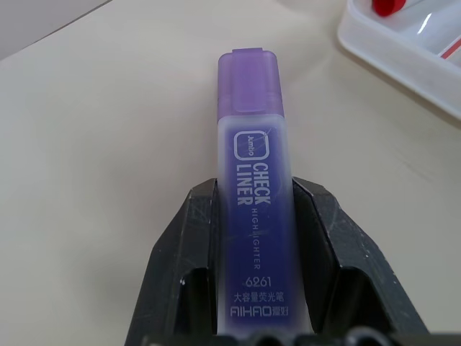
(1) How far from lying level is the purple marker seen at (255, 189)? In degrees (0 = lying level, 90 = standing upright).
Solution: 1 degree
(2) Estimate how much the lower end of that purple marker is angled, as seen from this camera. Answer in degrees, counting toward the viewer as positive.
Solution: 26
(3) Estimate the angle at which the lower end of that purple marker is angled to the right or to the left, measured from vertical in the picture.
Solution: 3 degrees right
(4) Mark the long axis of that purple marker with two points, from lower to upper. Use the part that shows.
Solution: (263, 336) and (246, 49)
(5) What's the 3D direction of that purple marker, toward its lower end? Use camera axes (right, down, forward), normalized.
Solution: [0.02, 0.91, -0.41]
